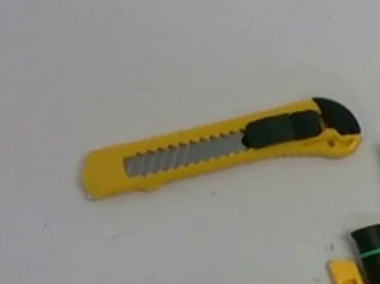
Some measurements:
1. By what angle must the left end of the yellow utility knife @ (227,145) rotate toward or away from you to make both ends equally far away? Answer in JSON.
{"turn": "toward", "degrees": 2}
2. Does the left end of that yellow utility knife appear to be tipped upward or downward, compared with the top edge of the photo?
Down
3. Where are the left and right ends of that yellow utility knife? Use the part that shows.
(81,179) and (357,115)
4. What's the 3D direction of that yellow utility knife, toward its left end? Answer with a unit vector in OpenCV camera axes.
x=-0.96, y=0.26, z=0.08
